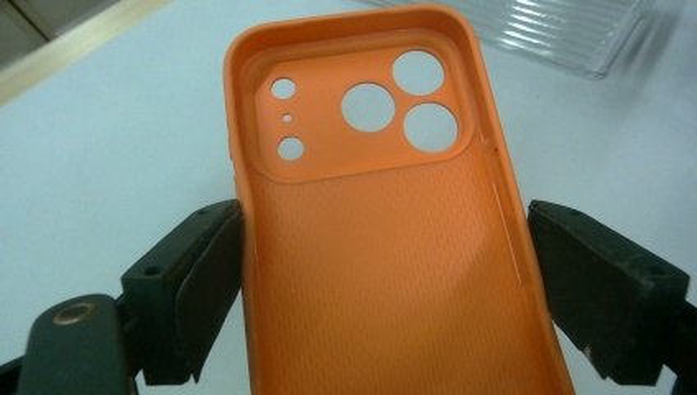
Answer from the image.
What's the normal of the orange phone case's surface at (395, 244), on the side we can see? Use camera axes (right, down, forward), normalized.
(-0.03, -0.23, -0.97)

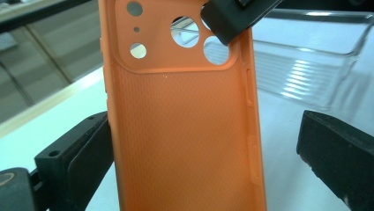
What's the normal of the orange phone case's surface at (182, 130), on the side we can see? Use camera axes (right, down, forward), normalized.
(0.21, 0.01, -0.98)

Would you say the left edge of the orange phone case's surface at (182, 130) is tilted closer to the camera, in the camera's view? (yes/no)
yes

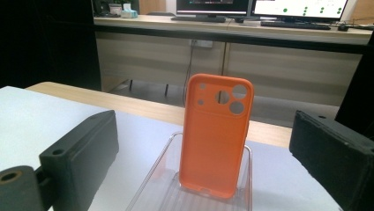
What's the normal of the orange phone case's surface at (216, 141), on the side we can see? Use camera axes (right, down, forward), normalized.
(-0.26, 0.22, -0.94)

